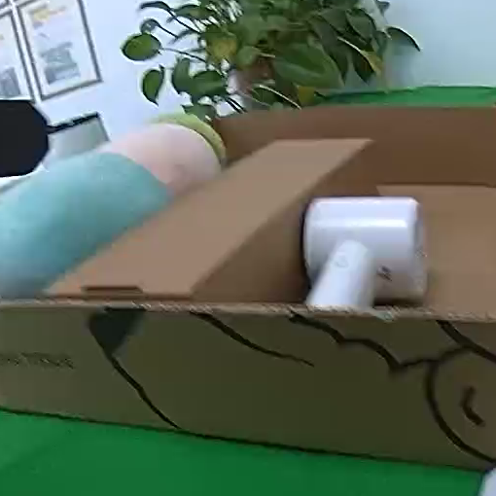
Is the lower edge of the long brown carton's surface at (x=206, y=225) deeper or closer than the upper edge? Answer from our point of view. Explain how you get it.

Normal (right, down, forward): (-0.16, -0.92, -0.36)
Result: Closer

